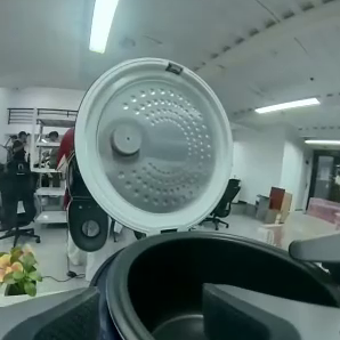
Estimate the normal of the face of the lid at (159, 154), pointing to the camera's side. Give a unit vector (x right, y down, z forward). [0.54, -0.01, -0.84]
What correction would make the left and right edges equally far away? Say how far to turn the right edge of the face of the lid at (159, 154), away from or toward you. turn it 29° toward me
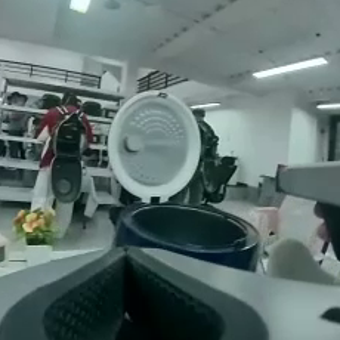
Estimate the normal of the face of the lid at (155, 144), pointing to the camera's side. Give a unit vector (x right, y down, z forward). [0.60, 0.12, -0.79]
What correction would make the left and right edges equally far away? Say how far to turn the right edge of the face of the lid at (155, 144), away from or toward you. turn it 33° toward me
